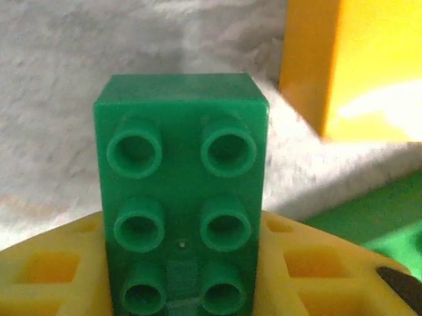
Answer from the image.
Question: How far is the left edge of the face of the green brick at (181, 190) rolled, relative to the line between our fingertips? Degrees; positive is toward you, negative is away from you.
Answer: 2

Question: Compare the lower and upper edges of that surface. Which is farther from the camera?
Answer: Lower.

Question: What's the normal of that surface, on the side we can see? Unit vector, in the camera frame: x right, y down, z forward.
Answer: [0.12, 0.40, -0.91]

